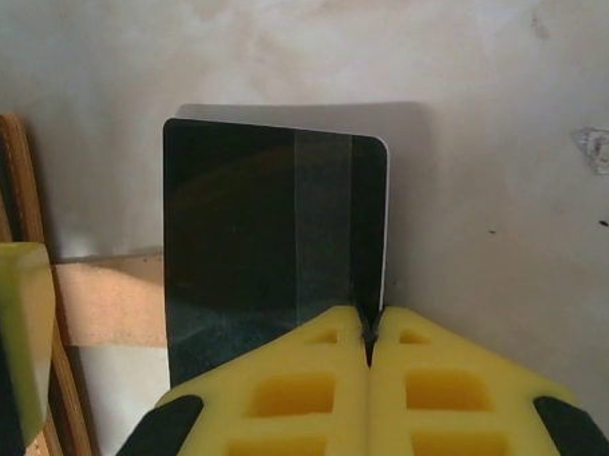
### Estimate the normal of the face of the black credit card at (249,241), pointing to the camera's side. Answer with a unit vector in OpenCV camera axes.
(-0.50, 0.24, -0.83)

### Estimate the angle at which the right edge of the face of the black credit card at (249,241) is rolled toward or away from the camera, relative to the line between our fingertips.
Toward by 24°

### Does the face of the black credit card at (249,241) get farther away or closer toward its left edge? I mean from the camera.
Farther away

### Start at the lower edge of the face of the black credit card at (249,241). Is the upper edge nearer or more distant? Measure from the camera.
Nearer

